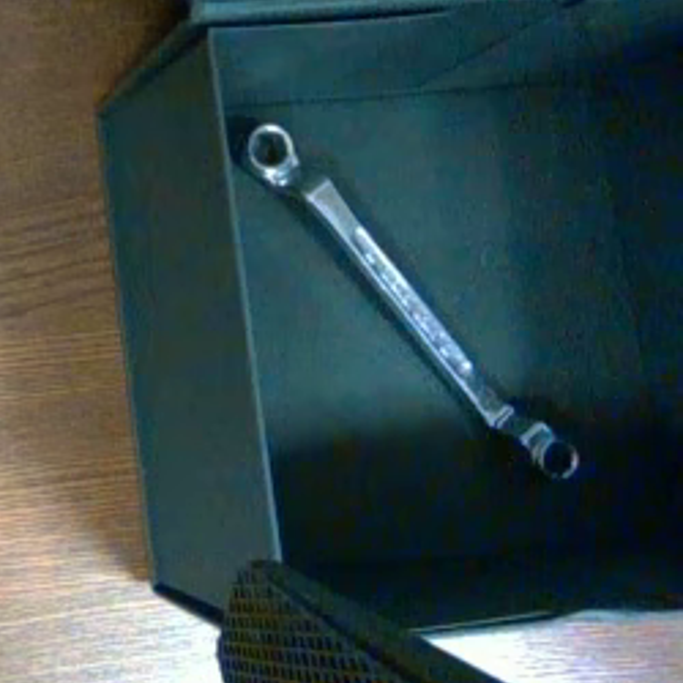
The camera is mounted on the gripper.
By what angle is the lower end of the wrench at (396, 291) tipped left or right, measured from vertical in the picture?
40° right.
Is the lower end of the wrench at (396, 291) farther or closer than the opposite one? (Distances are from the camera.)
Farther.
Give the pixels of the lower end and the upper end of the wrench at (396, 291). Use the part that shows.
(555, 483) and (258, 126)
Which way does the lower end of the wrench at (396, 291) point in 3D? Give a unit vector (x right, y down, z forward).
(0.55, 0.78, 0.30)
